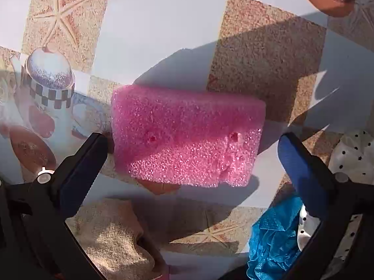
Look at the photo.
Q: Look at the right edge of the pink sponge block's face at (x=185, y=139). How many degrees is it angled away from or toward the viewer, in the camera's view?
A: Toward the viewer by 3°.
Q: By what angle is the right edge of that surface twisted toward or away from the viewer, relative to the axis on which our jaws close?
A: Toward the viewer by 1°.
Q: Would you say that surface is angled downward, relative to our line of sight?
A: Yes.
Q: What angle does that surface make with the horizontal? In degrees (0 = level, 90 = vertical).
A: 2°.
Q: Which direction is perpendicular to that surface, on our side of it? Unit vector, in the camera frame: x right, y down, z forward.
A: (-0.03, 0.39, -0.92)
